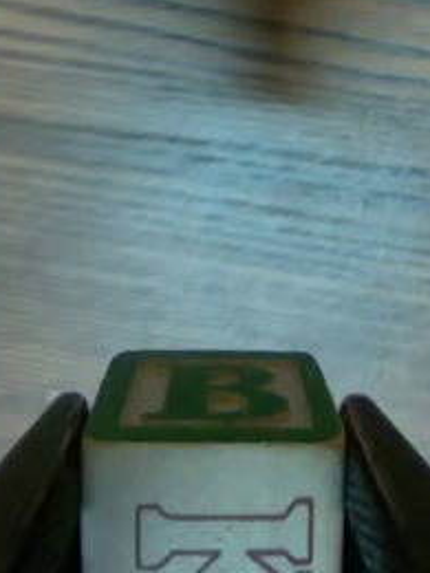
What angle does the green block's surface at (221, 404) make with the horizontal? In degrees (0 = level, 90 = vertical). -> 66 deg
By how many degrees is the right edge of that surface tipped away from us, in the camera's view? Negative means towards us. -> 2
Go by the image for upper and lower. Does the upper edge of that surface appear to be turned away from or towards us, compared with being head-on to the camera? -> away
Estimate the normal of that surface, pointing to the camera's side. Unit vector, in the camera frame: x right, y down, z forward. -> (0.01, -0.95, -0.32)
